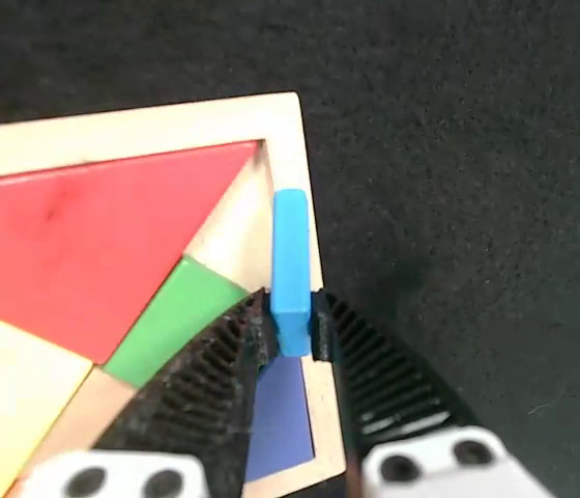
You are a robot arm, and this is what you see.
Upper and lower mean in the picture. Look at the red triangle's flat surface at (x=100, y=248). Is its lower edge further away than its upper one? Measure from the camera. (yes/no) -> Yes.
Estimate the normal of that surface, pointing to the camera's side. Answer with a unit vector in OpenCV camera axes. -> x=0.31, y=0.26, z=-0.91
